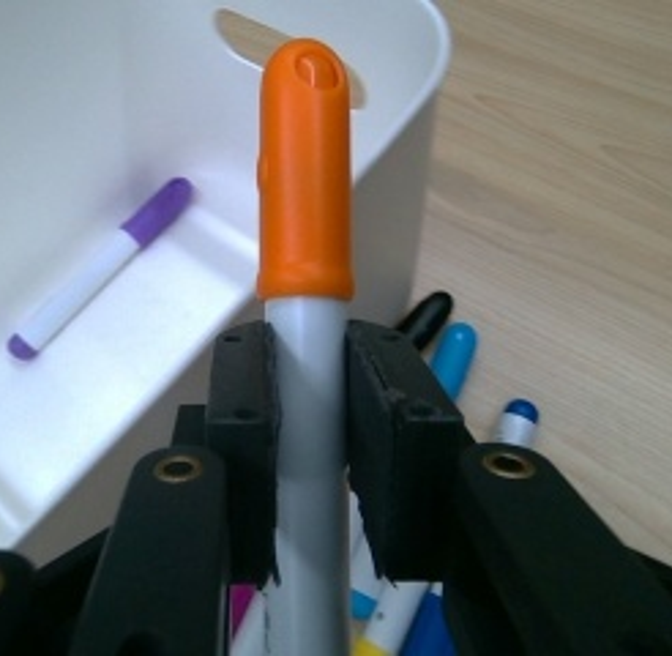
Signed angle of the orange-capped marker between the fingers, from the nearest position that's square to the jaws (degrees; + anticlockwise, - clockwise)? -2
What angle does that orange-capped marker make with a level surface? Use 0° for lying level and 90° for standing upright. 22 deg
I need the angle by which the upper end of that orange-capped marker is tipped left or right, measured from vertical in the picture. right by 1 deg
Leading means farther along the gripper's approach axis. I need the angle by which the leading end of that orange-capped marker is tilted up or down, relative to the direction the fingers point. up by 68 deg
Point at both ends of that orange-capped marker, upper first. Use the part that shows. (x=308, y=39) and (x=302, y=299)
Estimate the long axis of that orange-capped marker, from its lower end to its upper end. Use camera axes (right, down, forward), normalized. [0.02, -1.00, 0.07]
